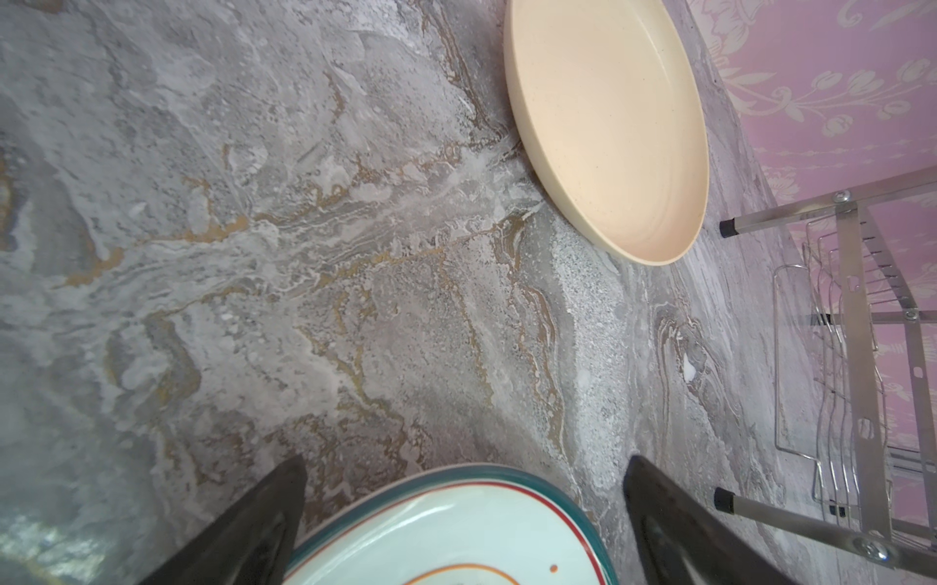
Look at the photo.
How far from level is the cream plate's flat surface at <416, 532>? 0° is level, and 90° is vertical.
25 deg
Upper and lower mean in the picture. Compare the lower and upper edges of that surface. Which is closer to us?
Upper
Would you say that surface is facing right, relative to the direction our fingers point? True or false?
True
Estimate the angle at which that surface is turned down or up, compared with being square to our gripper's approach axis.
6 deg up
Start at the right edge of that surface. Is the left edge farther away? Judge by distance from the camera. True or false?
False
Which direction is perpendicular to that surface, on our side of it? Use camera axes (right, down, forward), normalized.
[0.51, 0.33, -0.80]
